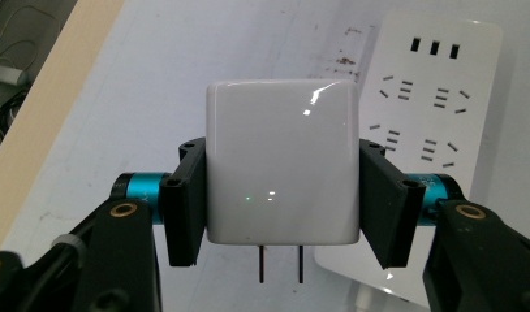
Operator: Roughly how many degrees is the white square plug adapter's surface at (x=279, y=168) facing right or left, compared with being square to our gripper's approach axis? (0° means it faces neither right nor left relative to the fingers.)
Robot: Left by 3 degrees
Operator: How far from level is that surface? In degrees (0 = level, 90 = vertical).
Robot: 17 degrees
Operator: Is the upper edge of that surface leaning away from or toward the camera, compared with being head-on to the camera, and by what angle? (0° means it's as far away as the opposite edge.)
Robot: Toward the camera by 3 degrees
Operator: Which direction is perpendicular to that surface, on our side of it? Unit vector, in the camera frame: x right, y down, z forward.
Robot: x=-0.02, y=0.01, z=-1.00
